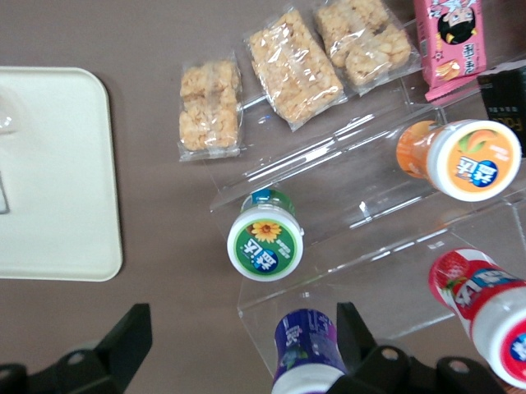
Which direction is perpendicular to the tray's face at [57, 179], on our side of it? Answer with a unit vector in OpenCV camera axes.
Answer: [-0.05, 0.22, -0.97]
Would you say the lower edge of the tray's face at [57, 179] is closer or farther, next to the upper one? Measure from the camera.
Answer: Farther.
